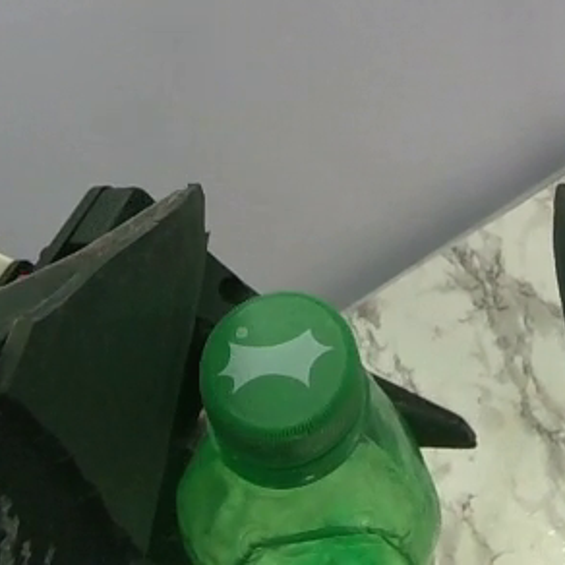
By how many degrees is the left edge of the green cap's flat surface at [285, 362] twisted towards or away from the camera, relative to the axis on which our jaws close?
Towards the camera by 3 degrees
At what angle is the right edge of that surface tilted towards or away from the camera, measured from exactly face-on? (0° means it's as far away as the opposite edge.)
Towards the camera by 6 degrees
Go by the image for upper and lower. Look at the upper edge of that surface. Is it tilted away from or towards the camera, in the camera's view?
Away from the camera
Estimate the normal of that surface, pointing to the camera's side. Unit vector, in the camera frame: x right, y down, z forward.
[-0.09, -0.46, -0.88]
